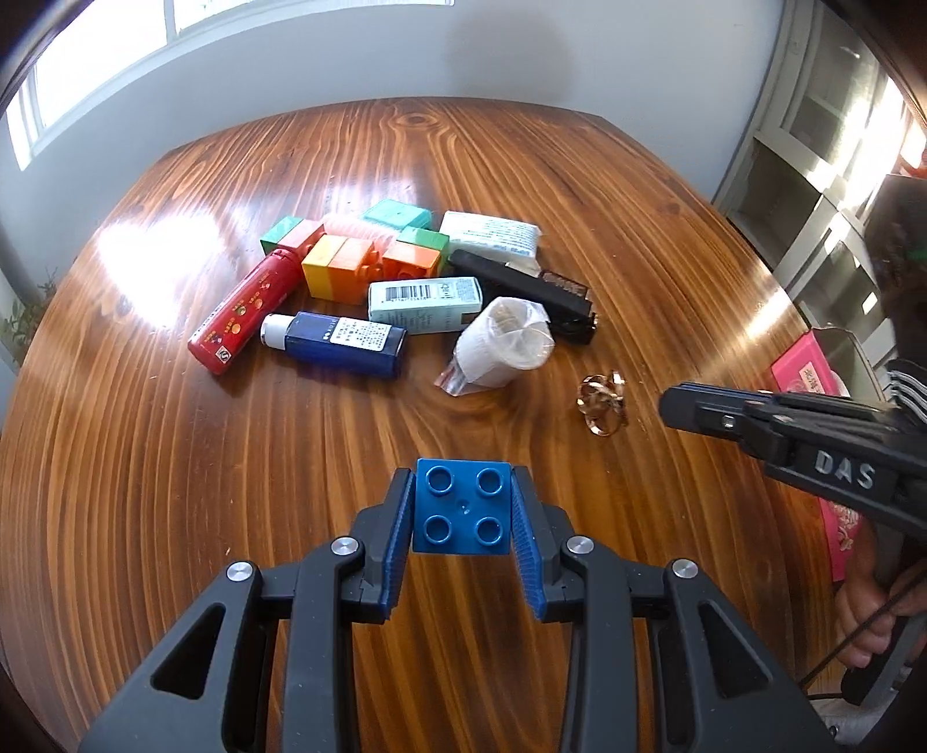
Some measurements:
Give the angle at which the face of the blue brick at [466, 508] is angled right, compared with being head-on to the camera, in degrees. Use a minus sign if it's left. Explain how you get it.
Normal (right, down, forward): (0.03, -0.37, -0.93)
Result: 2
